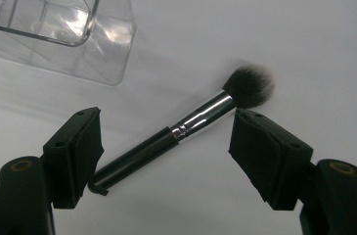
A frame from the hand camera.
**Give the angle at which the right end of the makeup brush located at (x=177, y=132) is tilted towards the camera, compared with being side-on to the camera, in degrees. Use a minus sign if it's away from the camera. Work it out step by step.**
Ends: right (x=270, y=73); left (x=89, y=188)
Axis, left to right (right, down, forward): [0.84, -0.54, 0.06]
Result: -1

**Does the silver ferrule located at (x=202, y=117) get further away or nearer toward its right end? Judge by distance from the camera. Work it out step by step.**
Ends: right (x=232, y=98); left (x=174, y=136)
Axis, left to right (right, down, forward): [0.83, -0.55, 0.09]
Result: Further away

